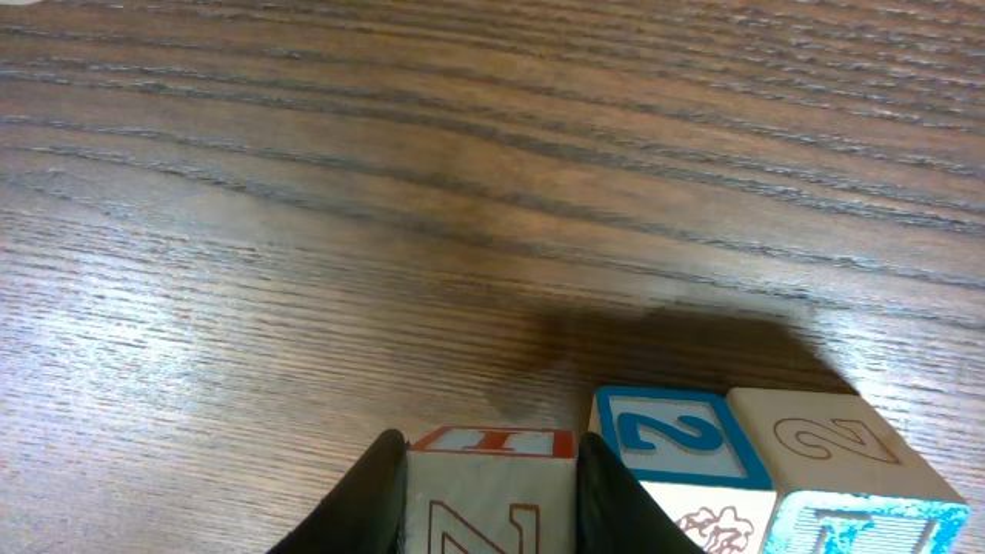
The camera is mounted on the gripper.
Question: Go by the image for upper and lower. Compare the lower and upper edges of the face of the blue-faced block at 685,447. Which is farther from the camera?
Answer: Upper.

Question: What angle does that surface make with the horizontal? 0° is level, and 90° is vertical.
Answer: 85°.

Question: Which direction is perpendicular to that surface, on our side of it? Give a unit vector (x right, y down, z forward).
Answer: x=0.06, y=-0.95, z=-0.31

